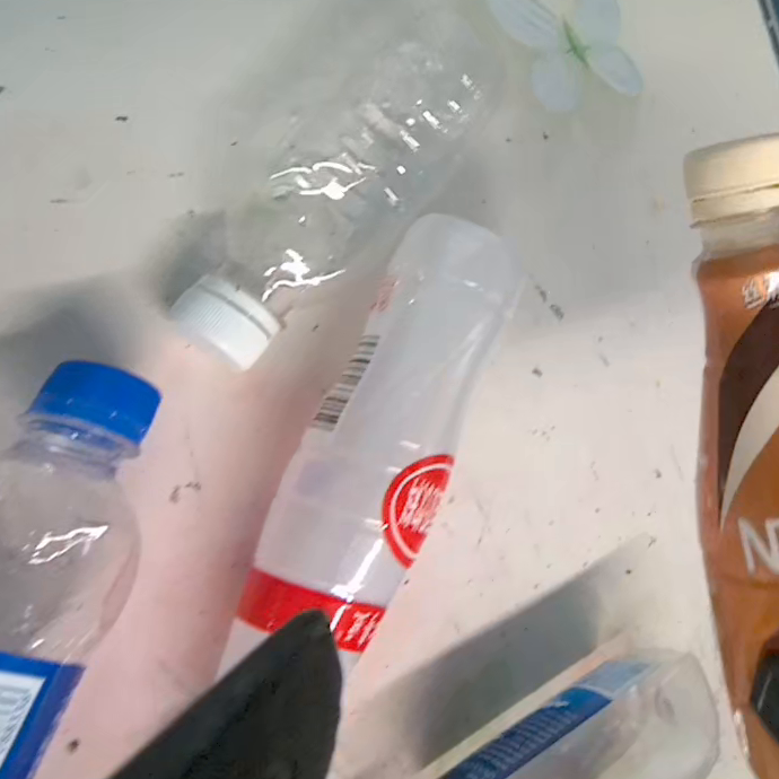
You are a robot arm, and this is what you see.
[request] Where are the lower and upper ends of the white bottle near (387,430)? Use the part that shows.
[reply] (281,683) and (474,224)
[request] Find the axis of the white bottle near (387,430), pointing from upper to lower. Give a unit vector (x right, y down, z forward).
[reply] [-0.37, 0.91, -0.18]
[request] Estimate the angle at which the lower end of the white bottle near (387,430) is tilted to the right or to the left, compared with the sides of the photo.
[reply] To the left by 23°
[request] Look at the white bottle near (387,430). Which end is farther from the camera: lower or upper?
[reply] The upper end
